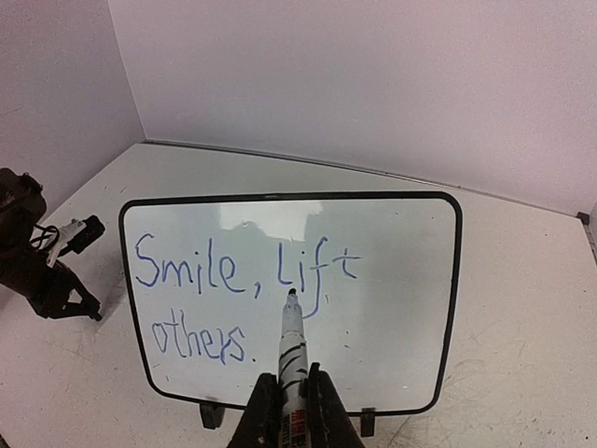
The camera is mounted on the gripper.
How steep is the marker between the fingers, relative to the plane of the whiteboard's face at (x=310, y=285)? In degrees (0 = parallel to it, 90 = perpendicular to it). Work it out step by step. Ends: lower (x=294, y=447); upper (x=292, y=288)
Axis, upper to lower (right, down, forward): [0.02, 0.31, -0.95]
Other normal: [-0.11, 0.16, -0.98]
Result: 78°
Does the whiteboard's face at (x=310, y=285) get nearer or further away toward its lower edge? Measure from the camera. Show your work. Normal (right, down, forward): [-0.11, 0.16, -0.98]
Result: Further away
